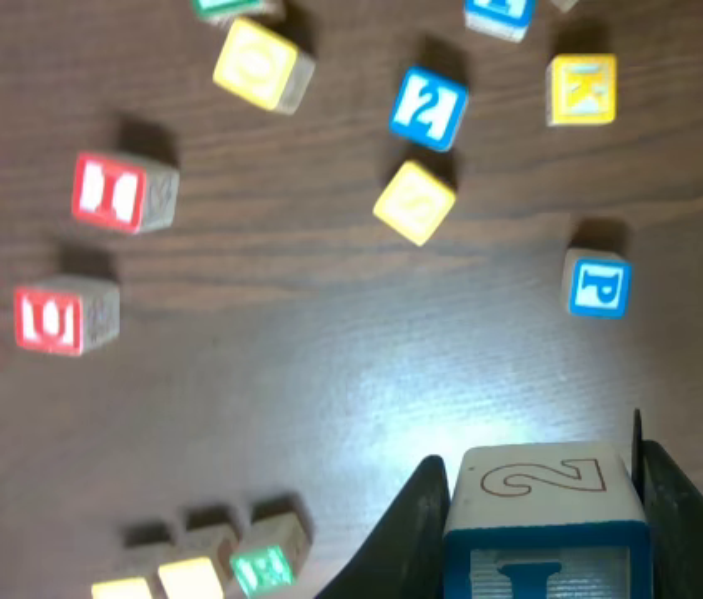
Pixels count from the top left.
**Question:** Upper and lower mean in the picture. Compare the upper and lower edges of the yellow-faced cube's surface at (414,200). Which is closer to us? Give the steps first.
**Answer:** Normal (right, down, forward): x=-0.21, y=0.32, z=-0.92
Result: the upper edge

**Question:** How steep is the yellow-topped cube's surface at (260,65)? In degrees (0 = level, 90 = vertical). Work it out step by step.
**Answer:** Normal (right, down, forward): x=-0.21, y=0.33, z=-0.92
Up: x=-0.22, y=0.26, z=-0.94
Result: 4 degrees

